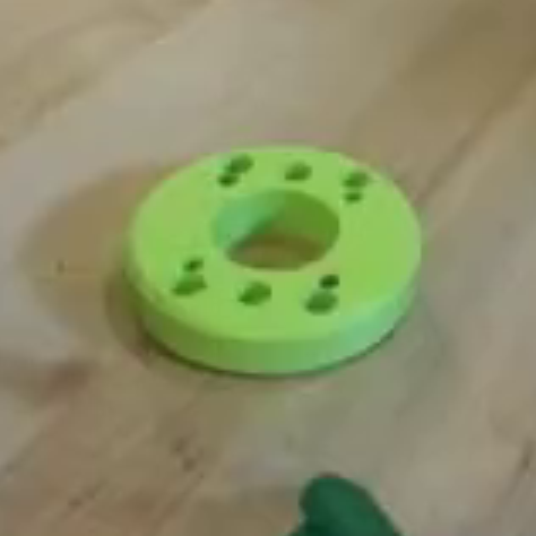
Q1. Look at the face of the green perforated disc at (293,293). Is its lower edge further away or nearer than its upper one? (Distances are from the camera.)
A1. Nearer.

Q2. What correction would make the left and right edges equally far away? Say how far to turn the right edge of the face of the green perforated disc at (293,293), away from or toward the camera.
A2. 0 degrees.

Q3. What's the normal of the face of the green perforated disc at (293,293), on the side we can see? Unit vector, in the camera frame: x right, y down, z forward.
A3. [-0.01, -0.72, -0.69]

